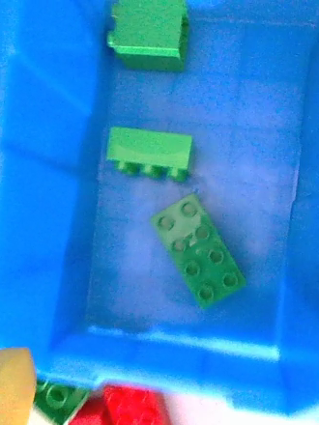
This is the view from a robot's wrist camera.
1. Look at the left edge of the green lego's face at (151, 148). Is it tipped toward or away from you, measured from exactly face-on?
Away from me.
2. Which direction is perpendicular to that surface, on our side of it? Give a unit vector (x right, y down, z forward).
[-0.18, -0.01, -0.98]
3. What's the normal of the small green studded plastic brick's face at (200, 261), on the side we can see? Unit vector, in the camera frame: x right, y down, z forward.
[-0.11, 0.01, -0.99]
